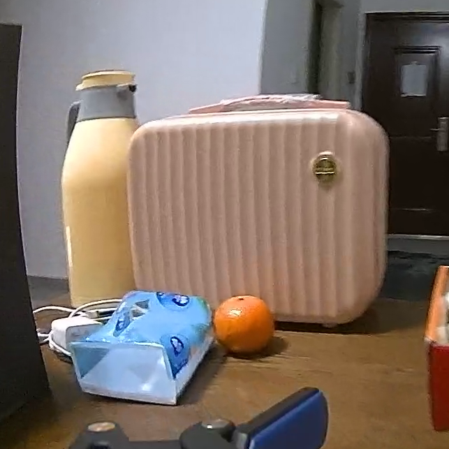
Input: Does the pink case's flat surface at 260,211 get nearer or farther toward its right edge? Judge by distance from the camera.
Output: Nearer
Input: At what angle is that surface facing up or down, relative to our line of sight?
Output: 8 degrees down
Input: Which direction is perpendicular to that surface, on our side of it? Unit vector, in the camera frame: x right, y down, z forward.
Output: [-0.42, 0.16, -0.89]
